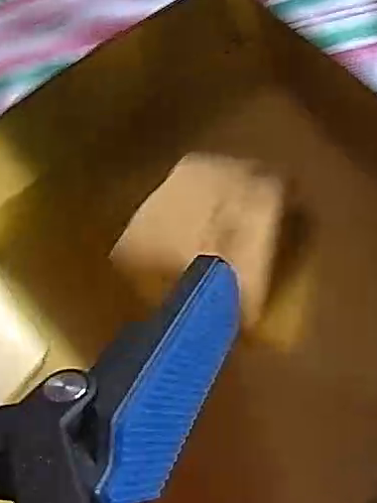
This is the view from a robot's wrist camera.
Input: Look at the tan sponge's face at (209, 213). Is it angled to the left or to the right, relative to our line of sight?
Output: left
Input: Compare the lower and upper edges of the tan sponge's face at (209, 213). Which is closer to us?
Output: lower
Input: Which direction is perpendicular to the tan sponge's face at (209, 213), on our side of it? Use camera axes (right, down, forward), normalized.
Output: x=-0.25, y=-0.61, z=-0.75
